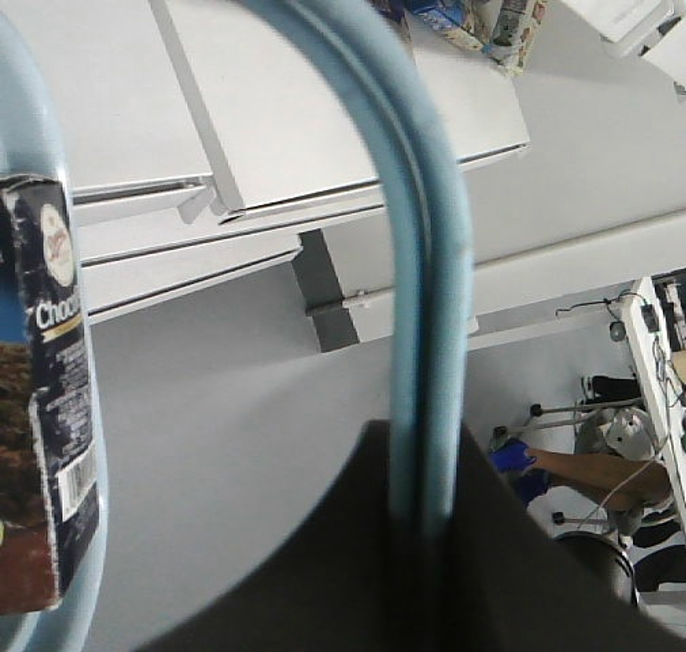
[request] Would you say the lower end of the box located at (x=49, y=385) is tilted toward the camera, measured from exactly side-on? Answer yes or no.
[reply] no
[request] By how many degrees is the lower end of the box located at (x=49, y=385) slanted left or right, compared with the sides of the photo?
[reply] 3° right
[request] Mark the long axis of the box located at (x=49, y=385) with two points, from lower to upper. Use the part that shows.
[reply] (x=59, y=605) and (x=40, y=176)
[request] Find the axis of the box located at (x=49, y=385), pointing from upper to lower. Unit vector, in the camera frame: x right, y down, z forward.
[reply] (0.00, 0.99, 0.16)
